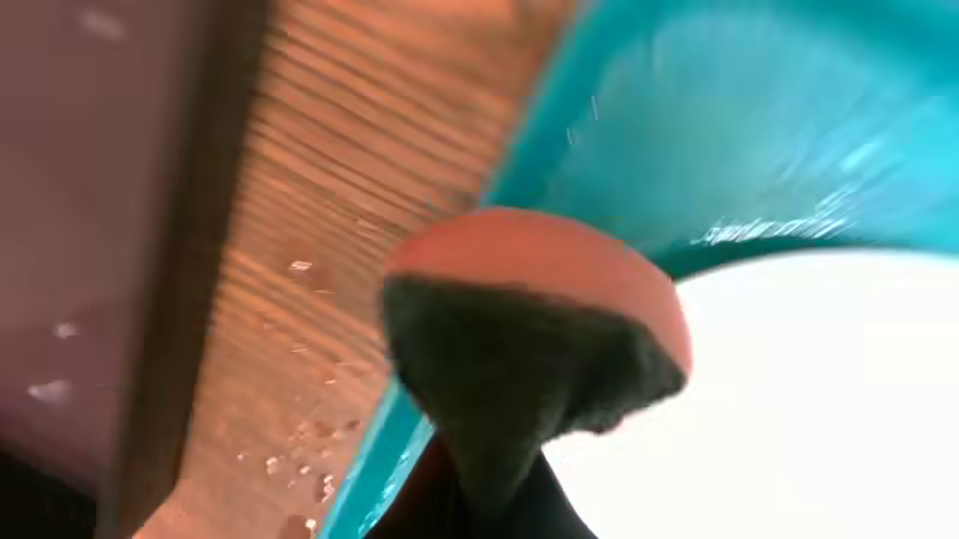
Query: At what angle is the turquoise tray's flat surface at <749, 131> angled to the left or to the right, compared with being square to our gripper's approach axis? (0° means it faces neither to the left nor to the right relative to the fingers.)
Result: Left by 16 deg.
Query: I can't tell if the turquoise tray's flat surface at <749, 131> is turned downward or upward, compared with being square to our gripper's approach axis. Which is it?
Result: Up.
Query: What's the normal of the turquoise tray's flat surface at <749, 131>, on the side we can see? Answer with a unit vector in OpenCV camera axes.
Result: (-0.27, 0.27, -0.92)
